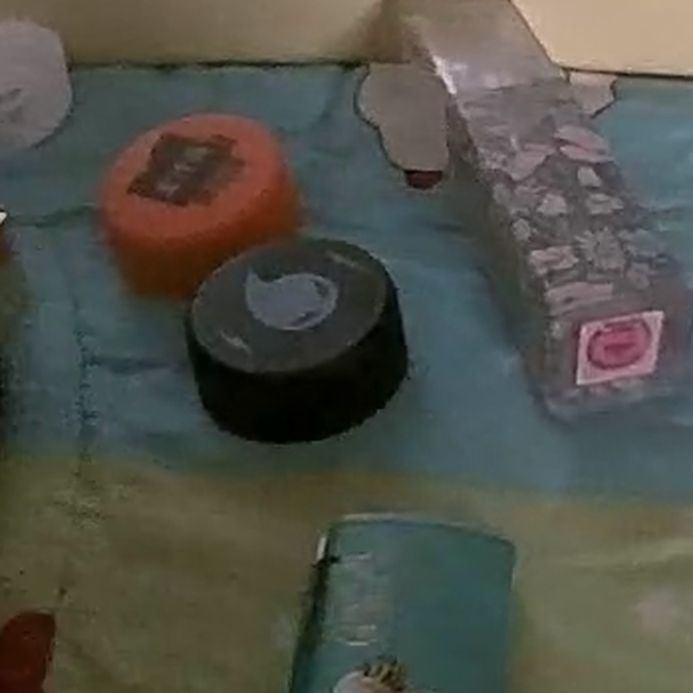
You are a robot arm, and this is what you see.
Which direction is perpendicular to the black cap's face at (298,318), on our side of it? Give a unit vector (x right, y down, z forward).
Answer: (-0.14, -0.69, -0.71)
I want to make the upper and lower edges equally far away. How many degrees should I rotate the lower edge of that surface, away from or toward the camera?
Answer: turn it 46 deg away from the camera
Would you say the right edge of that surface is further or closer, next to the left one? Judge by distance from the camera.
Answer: closer
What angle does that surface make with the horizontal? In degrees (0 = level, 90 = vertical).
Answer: 2 deg
